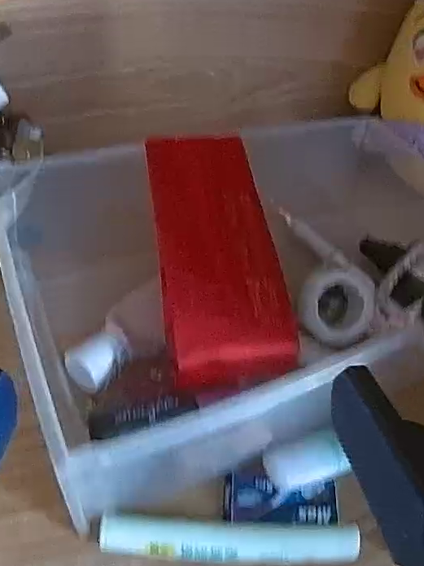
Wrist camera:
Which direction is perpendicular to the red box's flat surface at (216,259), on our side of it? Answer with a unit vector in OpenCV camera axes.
x=0.18, y=-0.50, z=-0.85

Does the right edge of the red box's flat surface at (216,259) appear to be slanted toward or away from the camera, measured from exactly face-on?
away

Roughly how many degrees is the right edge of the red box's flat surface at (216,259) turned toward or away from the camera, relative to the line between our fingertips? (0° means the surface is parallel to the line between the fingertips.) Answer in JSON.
{"direction": "away", "degrees": 6}

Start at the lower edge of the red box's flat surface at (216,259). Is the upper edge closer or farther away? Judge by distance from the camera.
farther away

